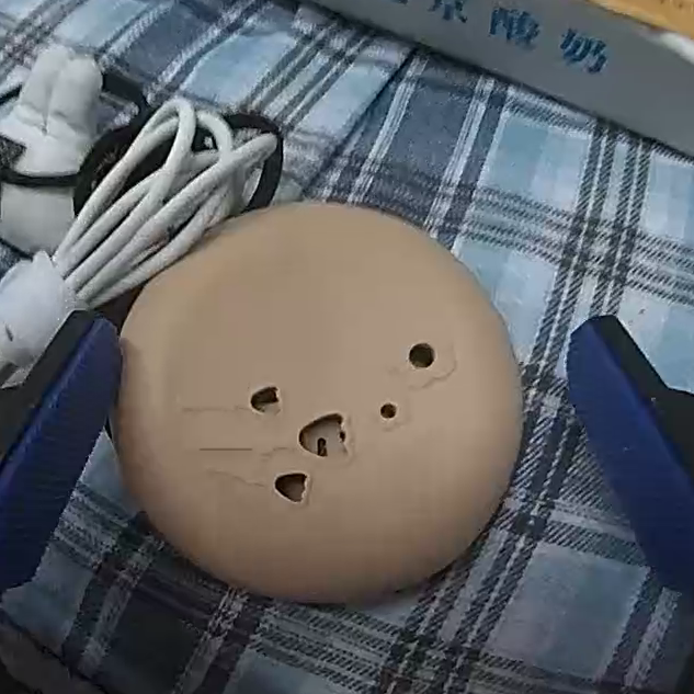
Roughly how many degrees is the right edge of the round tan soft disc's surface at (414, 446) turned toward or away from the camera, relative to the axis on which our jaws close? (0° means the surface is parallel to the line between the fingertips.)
4° away from the camera.
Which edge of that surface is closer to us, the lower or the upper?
The lower edge.
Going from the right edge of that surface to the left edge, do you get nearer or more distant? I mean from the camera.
Nearer.
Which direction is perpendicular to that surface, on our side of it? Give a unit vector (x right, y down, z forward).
[0.09, -0.30, -0.95]
